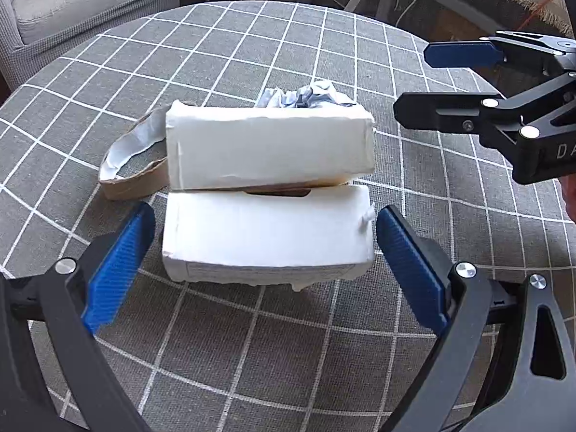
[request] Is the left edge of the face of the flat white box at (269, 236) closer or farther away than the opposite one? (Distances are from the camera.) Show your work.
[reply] Normal (right, down, forward): (0.25, -0.20, -0.95)
Result: closer
